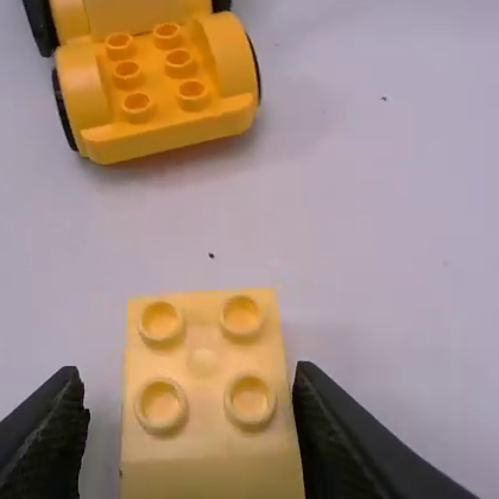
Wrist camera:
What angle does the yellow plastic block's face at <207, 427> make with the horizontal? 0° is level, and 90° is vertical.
2°.

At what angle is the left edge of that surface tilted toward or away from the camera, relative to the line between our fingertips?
Away by 3°.

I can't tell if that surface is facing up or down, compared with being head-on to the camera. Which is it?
Up.

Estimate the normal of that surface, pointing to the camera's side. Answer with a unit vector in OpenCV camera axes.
x=0.05, y=-0.55, z=-0.83

